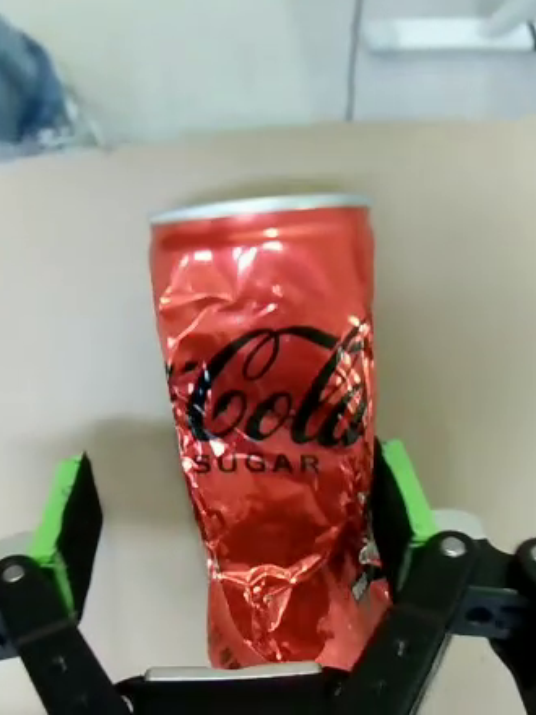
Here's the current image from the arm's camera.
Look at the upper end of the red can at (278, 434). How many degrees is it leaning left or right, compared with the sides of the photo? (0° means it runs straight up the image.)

Left by 5 deg

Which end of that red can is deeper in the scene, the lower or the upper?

Lower

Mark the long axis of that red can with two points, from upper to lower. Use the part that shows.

(254, 198) and (296, 671)

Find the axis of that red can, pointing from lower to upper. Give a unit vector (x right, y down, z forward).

x=-0.10, y=-0.97, z=-0.21

